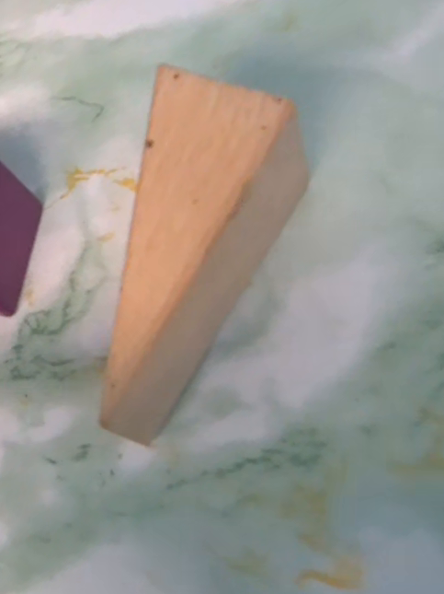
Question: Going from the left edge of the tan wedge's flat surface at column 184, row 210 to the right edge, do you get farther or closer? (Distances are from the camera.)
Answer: Closer.

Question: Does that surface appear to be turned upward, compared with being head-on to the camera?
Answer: Yep.

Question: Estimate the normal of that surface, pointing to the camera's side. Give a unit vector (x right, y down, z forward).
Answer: (-0.13, -0.28, -0.95)

